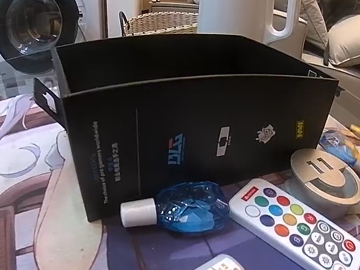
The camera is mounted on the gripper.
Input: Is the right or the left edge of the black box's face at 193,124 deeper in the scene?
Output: Right
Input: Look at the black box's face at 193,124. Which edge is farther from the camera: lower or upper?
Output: Lower
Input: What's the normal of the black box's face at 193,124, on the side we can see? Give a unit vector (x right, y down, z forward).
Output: x=0.44, y=0.47, z=-0.77
